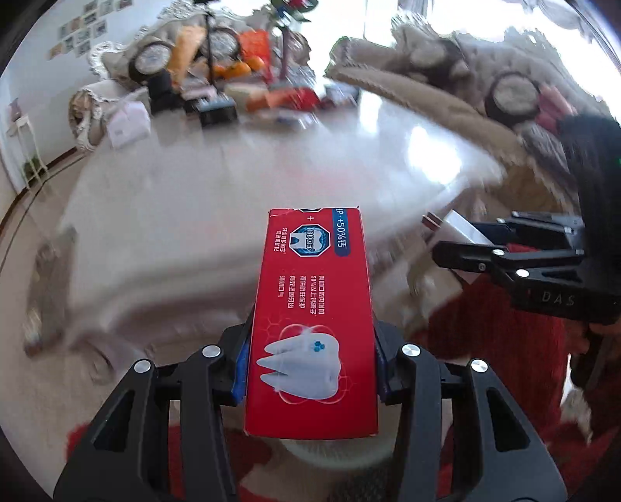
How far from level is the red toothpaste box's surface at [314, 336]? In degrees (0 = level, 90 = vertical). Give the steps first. Normal (right, down, forward): x=-0.03, y=-0.56, z=-0.83
Up: x=0.04, y=-0.64, z=-0.76
Result: 7 deg.
